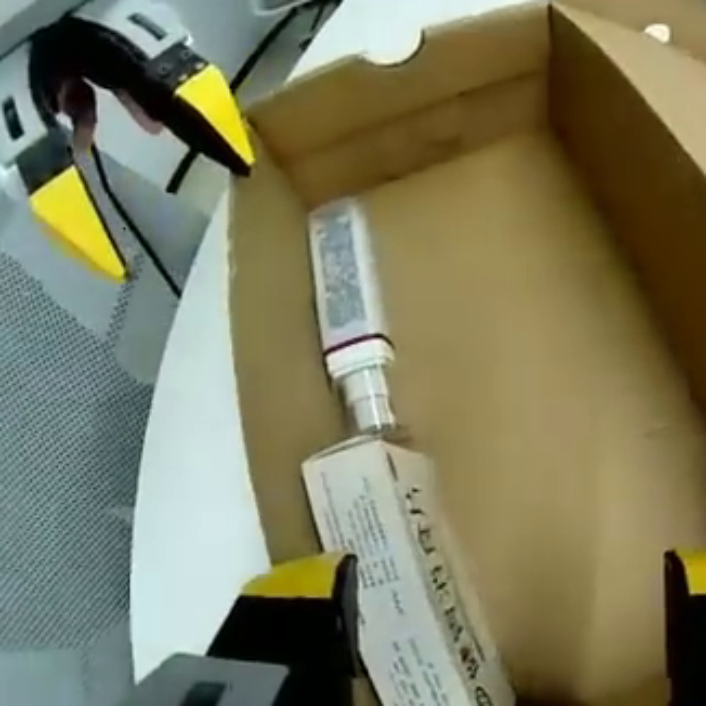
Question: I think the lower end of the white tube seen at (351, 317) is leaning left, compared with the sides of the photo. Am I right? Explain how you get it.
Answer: Ends: lower (373, 434); upper (337, 199)
Result: Nope.

